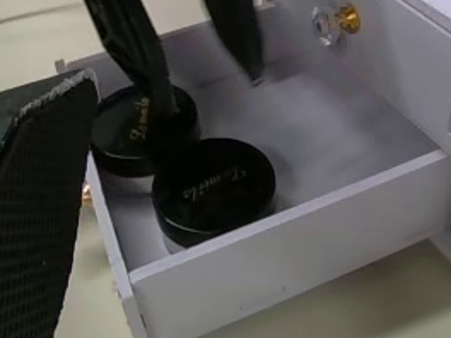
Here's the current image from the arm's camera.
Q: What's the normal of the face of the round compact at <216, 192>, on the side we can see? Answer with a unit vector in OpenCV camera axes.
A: [-0.13, -0.65, -0.75]
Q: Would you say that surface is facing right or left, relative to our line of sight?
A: left
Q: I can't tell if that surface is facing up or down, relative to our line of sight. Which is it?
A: up
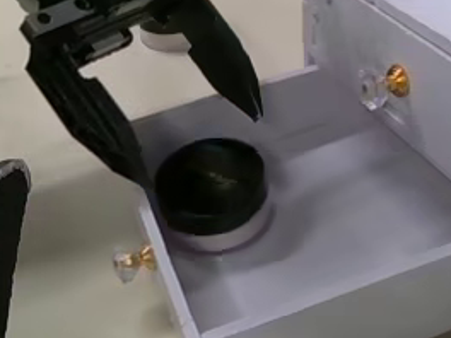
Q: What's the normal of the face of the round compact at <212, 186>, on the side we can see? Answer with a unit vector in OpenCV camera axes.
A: [-0.10, -0.62, -0.78]
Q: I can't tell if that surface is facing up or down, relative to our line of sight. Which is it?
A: up
